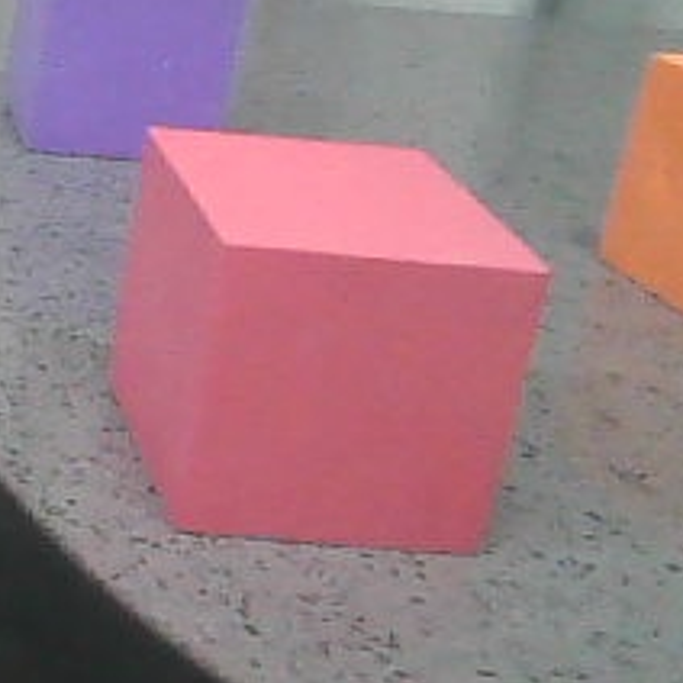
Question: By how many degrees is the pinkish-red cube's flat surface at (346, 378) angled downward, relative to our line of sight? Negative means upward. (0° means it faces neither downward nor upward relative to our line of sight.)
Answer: 30

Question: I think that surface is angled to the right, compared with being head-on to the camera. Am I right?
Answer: yes

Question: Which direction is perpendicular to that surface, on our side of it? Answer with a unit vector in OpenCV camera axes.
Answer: [0.28, 0.46, -0.84]

